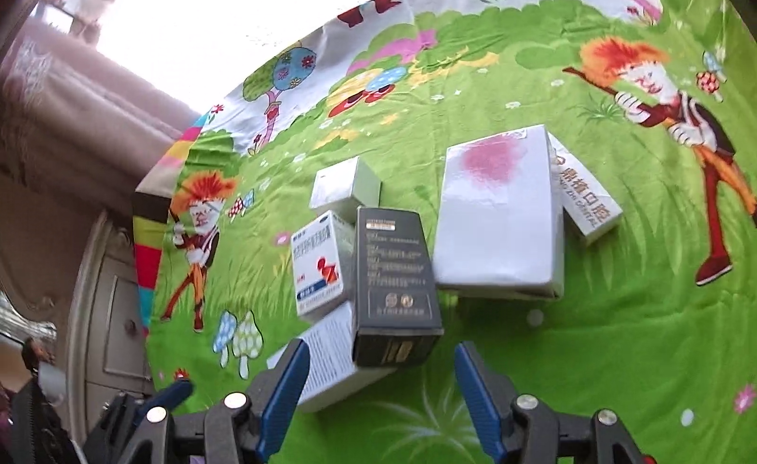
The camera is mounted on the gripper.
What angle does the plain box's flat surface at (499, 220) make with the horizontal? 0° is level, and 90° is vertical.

13°

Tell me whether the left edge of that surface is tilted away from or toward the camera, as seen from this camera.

Away

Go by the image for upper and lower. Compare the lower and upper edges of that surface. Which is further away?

Upper

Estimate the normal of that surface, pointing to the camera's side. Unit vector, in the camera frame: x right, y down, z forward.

x=-0.68, y=-0.35, z=-0.64

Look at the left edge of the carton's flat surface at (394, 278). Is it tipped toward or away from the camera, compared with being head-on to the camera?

Toward

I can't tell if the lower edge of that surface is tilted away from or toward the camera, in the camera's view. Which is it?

Toward

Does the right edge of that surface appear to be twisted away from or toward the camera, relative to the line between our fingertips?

Away

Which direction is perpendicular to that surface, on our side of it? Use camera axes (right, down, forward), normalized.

x=0.15, y=-0.74, z=-0.65

